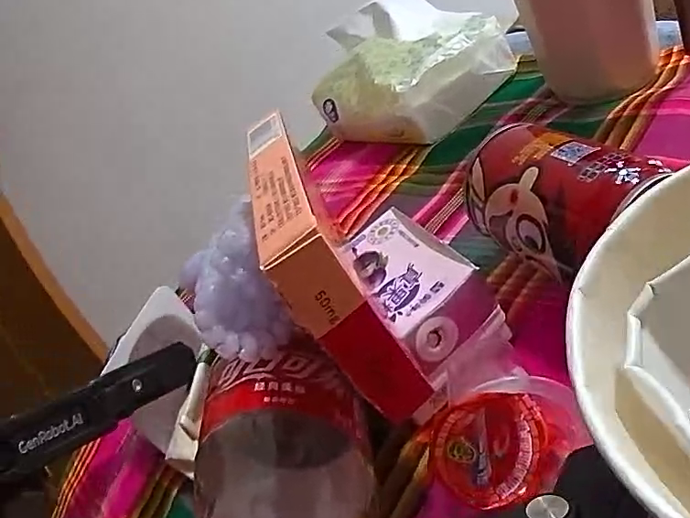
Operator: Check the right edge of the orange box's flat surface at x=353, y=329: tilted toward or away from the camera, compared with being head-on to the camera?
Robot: away
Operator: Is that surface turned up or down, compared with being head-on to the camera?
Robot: down
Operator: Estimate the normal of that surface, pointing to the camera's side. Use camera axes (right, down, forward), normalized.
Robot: (0.19, 0.51, -0.84)
